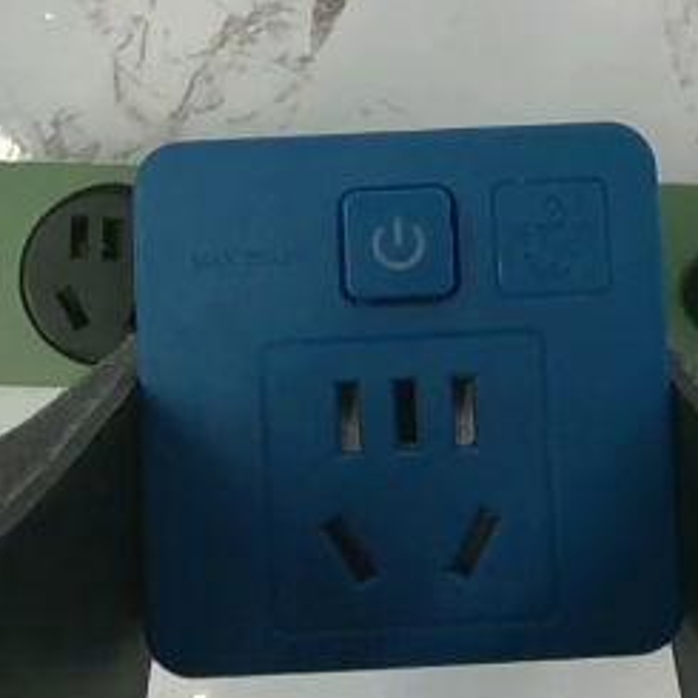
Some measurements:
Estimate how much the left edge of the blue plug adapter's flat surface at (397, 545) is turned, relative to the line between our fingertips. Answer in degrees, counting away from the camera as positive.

0

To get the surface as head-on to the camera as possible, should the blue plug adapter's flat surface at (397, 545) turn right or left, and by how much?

Turn it 2 deg right

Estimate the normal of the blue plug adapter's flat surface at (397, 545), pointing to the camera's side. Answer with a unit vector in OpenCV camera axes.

x=-0.07, y=0.03, z=-1.00

